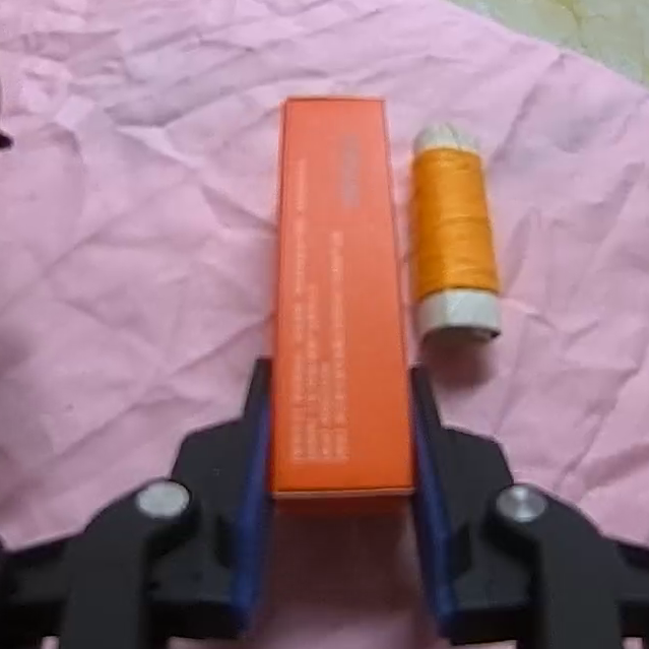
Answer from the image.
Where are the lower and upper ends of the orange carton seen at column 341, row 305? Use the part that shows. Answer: column 349, row 512 and column 332, row 97
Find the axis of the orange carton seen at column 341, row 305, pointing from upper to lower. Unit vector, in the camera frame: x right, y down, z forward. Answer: [0.02, 0.89, -0.46]
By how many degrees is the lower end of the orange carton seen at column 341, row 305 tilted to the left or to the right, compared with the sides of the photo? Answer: To the right by 2 degrees
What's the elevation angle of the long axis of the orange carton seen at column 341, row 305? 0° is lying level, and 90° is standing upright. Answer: 0 degrees
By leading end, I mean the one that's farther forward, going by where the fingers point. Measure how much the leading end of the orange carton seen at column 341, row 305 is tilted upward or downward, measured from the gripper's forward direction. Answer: Upward by 40 degrees
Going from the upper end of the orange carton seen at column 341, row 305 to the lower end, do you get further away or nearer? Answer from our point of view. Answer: Nearer
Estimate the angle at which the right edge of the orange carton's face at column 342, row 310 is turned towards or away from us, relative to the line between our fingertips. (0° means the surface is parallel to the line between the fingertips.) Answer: Away from us by 1 degree
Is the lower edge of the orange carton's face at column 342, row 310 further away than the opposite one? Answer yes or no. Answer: No
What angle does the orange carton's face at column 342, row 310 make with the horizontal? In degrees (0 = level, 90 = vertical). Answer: 0 degrees
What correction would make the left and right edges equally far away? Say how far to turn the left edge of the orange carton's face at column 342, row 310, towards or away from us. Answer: Turn it away from us by 1 degree
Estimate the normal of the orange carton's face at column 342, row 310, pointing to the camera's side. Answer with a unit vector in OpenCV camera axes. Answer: [-0.01, -0.46, -0.89]
